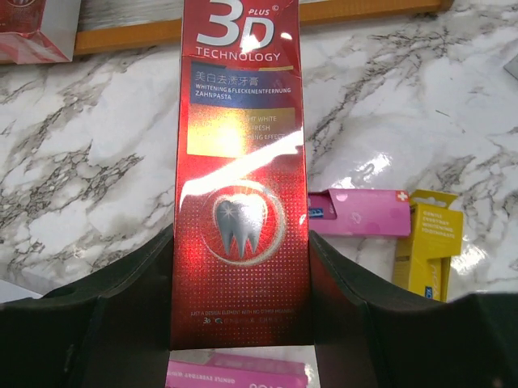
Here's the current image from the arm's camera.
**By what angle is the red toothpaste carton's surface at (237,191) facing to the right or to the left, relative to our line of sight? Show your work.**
Normal (right, down, forward): [0.11, -0.25, -0.96]
Result: Right by 2°.

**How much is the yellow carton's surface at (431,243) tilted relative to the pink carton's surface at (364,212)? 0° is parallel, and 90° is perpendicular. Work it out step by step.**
Normal (right, down, forward): [-0.02, -0.20, -0.98]
Other normal: [-0.09, -0.19, -0.98]
Result: 4°.

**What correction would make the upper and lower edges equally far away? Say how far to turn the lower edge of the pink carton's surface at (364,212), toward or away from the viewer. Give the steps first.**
Normal (right, down, forward): [-0.09, -0.19, -0.98]
Result: Turn it away from the viewer by 8°.

